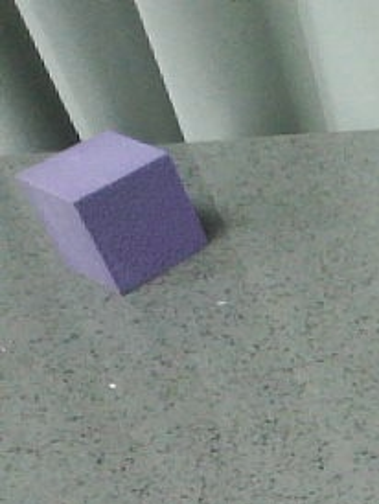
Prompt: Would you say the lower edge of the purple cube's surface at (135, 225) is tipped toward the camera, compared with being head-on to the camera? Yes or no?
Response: no

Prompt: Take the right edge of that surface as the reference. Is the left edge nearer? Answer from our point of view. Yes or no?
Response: yes

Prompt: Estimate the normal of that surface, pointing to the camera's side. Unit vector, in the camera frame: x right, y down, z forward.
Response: [0.56, 0.24, -0.79]

